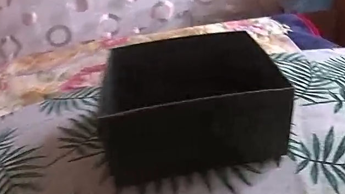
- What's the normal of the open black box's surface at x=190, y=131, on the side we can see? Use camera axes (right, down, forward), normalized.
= x=0.08, y=0.48, z=-0.88
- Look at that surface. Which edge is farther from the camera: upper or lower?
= lower
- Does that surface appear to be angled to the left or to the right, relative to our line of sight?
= right
